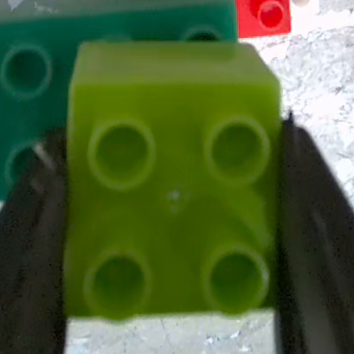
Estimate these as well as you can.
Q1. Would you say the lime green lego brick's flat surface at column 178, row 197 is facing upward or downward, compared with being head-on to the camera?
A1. down

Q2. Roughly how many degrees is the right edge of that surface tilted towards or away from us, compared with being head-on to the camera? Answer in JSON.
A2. {"direction": "away", "degrees": 3}

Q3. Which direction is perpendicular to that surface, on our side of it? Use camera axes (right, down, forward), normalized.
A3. (0.04, 0.39, -0.92)

